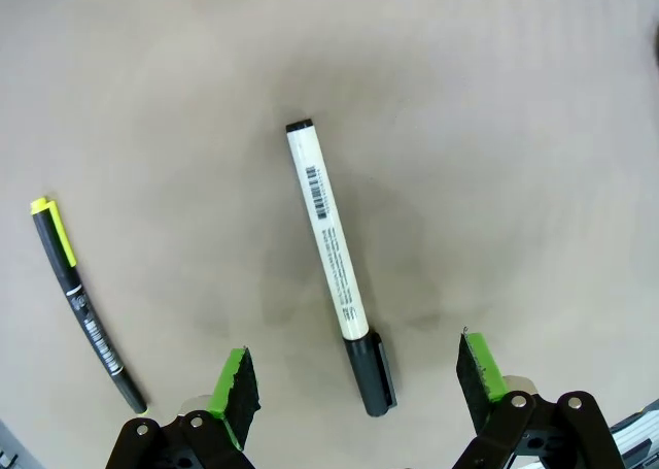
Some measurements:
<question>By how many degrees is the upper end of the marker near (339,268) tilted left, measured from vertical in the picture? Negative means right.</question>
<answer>16</answer>
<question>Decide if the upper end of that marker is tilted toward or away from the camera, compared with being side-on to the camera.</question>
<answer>Toward the camera</answer>
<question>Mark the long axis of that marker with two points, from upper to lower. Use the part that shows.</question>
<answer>(296,122) and (382,414)</answer>
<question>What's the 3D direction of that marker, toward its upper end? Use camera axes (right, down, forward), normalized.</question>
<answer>x=-0.27, y=-0.92, z=-0.30</answer>
